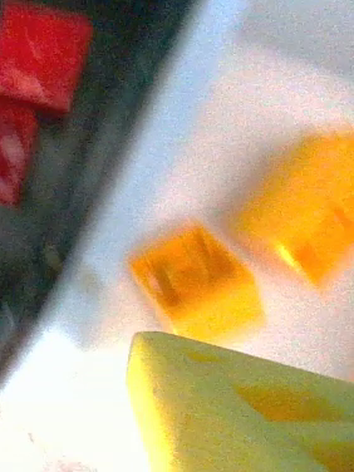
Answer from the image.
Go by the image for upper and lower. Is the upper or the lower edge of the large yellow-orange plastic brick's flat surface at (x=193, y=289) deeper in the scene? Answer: upper
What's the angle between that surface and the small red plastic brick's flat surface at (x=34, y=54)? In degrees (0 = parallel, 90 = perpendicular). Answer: 45 degrees
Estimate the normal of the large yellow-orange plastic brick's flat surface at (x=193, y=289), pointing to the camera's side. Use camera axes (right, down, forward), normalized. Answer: (-0.17, -0.64, -0.75)
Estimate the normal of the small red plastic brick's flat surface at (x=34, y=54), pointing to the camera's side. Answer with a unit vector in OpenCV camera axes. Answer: (0.19, -0.01, -0.98)
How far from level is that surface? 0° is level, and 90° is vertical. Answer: 2 degrees
